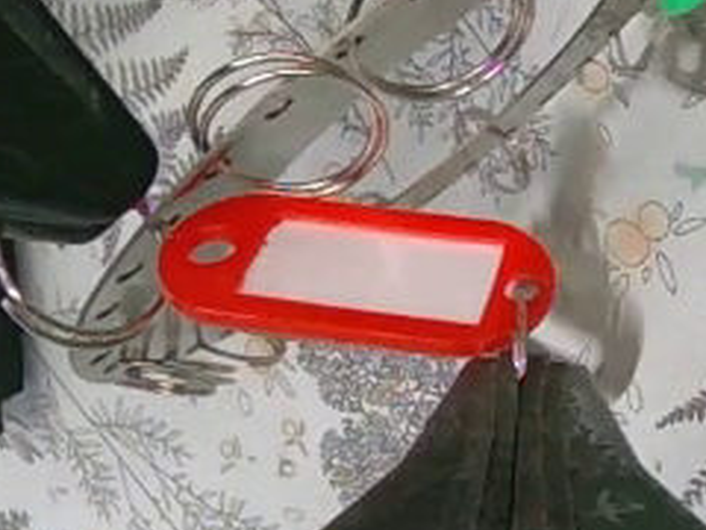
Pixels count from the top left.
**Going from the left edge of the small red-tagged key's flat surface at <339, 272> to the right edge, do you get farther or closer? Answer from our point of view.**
closer

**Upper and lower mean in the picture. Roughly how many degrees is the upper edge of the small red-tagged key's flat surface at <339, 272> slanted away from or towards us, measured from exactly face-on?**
away by 22 degrees

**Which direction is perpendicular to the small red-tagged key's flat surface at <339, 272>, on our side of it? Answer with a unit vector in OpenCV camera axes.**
(-0.17, -0.38, -0.91)

